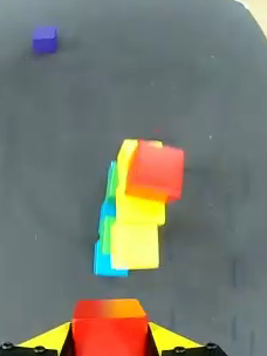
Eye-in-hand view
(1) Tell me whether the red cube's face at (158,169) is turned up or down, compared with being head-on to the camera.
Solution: Up.
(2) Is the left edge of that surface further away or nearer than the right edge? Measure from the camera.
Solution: Nearer.
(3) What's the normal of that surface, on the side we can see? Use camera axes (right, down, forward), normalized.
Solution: (0.19, -0.31, -0.93)
